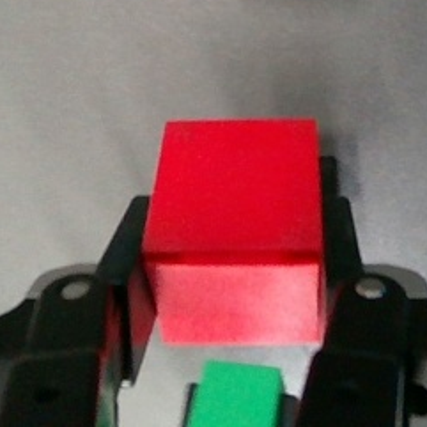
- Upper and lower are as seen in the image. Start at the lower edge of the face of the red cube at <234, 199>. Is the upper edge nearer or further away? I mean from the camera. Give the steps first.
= Normal (right, down, forward): (-0.07, -0.61, -0.79)
Result: further away
